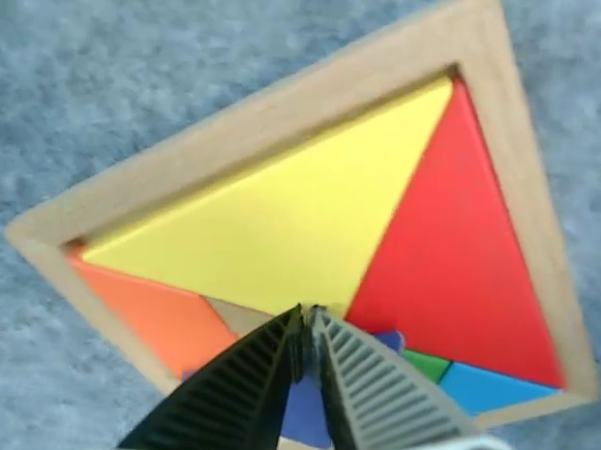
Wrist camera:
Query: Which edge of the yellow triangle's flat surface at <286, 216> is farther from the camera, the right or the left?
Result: the left edge
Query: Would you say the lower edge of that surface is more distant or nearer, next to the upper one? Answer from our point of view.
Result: more distant
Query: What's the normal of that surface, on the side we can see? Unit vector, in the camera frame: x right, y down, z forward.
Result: x=-0.12, y=0.49, z=-0.86
